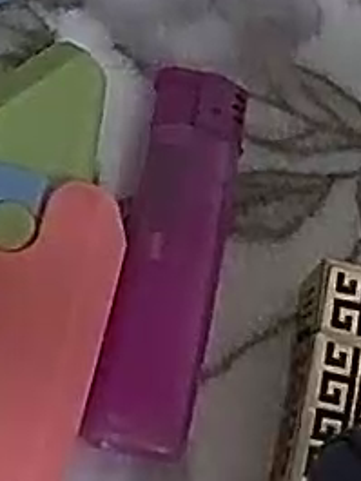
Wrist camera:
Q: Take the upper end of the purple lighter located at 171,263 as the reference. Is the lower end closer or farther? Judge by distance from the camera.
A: Closer.
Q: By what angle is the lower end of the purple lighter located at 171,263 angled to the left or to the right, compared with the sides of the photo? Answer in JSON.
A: {"direction": "left", "degrees": 11}
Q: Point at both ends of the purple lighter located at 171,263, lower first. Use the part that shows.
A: 131,455 and 203,70
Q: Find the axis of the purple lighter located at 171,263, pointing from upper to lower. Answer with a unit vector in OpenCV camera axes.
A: x=-0.16, y=0.91, z=-0.37
